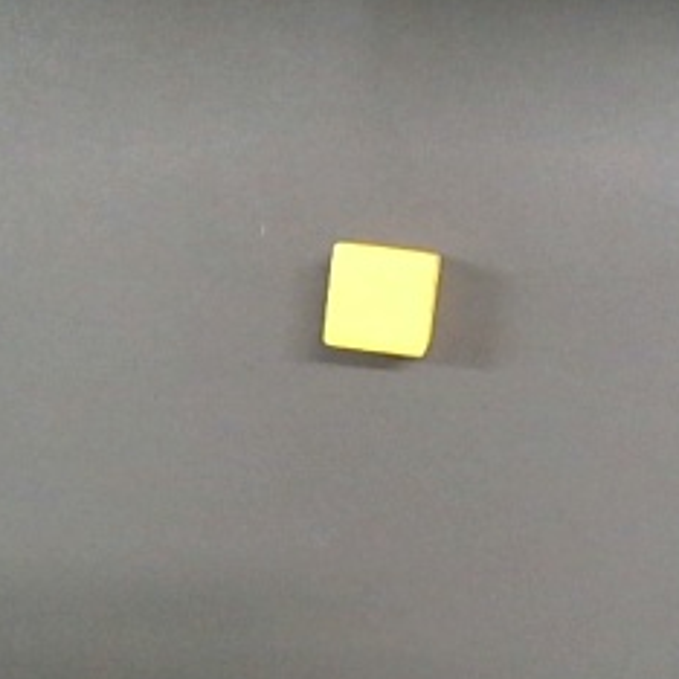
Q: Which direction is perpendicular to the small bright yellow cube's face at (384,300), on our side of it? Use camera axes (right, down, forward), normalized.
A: x=-0.09, y=0.04, z=-1.00
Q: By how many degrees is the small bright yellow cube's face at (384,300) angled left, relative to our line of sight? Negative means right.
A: 3
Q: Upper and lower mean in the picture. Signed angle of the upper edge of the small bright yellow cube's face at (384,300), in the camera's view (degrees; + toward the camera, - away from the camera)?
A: 0
